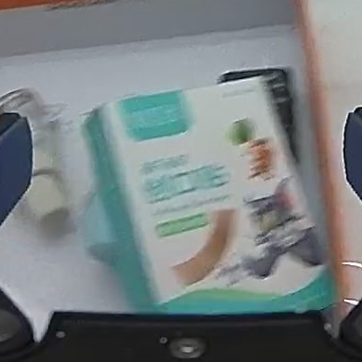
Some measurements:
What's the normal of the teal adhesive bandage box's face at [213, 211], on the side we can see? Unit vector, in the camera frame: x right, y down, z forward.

(0.32, -0.25, -0.91)

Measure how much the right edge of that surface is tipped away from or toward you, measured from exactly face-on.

away by 22 degrees

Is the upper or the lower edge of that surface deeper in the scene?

upper

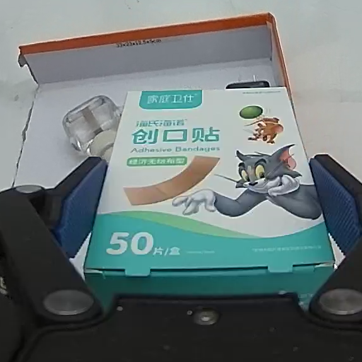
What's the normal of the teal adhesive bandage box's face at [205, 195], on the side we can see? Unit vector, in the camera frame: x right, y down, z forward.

(-0.05, -0.74, -0.67)

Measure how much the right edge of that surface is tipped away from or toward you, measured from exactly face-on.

toward by 2 degrees

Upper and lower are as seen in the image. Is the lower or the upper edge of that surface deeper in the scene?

upper

